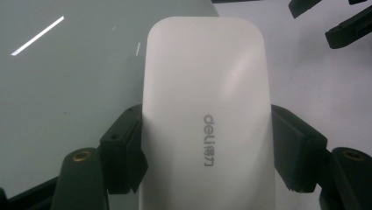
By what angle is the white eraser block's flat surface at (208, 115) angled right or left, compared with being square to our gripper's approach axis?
0 degrees
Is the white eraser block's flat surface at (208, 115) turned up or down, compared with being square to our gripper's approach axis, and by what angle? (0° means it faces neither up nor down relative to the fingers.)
up by 28 degrees
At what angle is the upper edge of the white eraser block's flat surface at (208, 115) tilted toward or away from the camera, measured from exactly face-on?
away from the camera by 7 degrees
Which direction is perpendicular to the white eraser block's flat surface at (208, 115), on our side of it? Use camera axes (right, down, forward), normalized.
(0.00, -0.17, -0.98)
